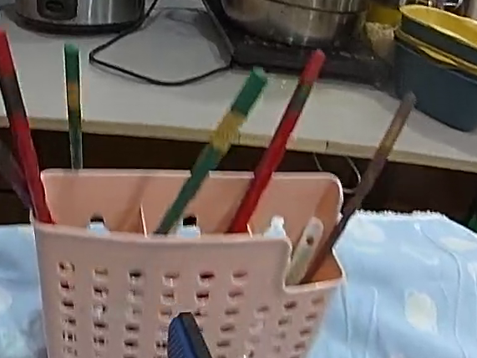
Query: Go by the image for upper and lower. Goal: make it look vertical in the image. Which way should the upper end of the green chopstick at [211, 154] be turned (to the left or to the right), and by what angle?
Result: Turn it to the left by 33°
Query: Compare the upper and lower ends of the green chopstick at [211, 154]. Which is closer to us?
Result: The upper end
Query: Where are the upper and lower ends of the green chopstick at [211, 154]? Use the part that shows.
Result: [263, 72] and [158, 235]
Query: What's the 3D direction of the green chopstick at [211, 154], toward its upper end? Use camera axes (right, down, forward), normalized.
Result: x=0.52, y=-0.73, z=-0.44
